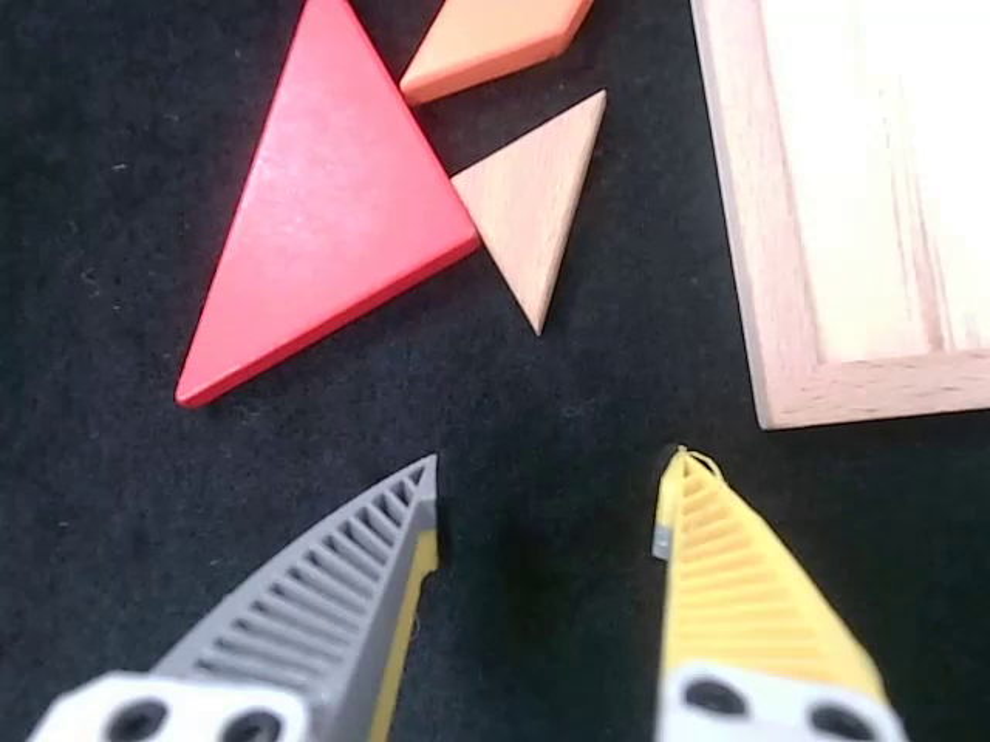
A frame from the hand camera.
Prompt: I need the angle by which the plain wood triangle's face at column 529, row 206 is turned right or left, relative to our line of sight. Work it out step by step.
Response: Normal (right, down, forward): [-0.11, -0.08, -0.99]
Result: Left by 4°

